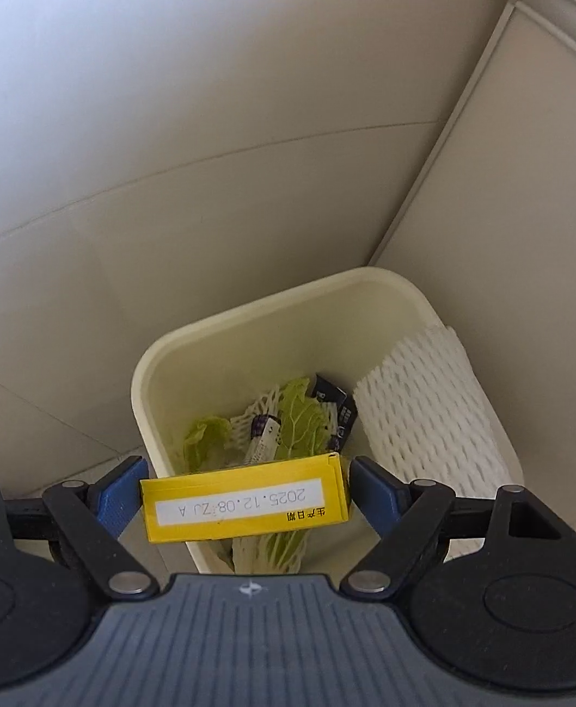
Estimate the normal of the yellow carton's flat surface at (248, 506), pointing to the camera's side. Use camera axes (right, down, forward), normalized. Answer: x=-0.05, y=-0.17, z=-0.98
